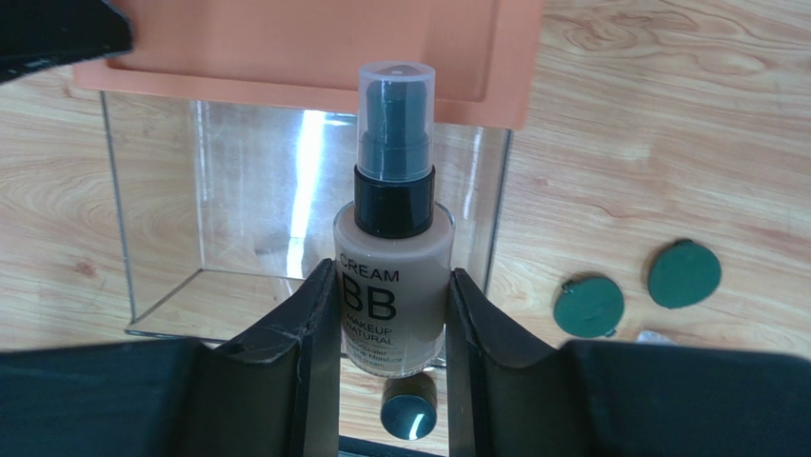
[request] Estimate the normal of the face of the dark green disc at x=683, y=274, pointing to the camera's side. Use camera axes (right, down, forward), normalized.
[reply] x=-0.05, y=0.28, z=-0.96
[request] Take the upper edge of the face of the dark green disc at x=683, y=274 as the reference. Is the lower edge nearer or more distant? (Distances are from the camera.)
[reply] More distant
